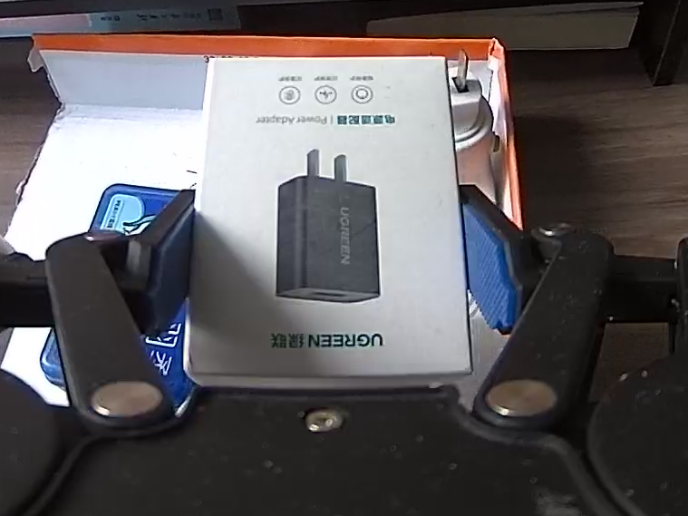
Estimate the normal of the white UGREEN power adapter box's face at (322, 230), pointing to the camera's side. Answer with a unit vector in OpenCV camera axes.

(0.00, -0.30, -0.95)

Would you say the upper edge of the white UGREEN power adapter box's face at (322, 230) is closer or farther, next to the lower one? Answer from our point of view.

farther

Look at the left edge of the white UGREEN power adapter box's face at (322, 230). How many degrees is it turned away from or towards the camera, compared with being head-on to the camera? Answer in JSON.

{"direction": "away", "degrees": 2}

